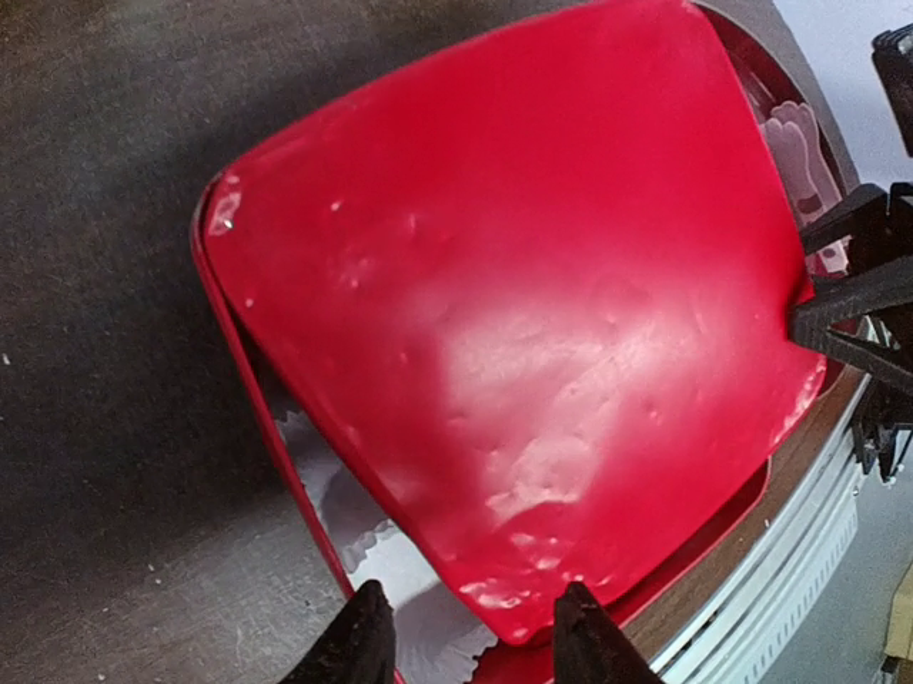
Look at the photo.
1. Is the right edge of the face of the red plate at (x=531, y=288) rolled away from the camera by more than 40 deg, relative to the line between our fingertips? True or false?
False.
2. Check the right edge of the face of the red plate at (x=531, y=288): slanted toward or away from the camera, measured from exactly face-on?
Away.
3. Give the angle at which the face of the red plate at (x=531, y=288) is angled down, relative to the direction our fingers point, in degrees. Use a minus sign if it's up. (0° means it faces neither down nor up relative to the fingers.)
-15
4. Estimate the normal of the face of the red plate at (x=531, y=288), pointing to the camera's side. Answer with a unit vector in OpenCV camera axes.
(0.27, 0.13, -0.95)
